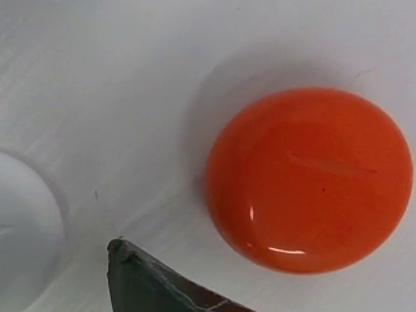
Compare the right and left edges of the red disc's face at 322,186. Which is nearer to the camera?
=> Left
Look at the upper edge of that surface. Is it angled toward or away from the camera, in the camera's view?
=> Toward
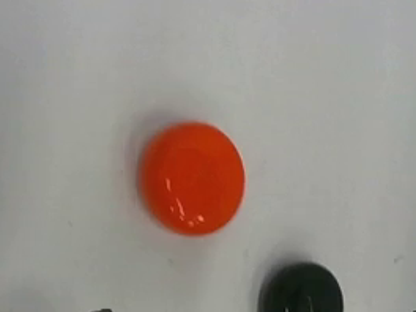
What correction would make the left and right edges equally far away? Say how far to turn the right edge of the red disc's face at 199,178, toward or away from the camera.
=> Turn it toward the camera by 36 degrees
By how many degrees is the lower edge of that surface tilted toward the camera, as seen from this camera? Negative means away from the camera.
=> 5
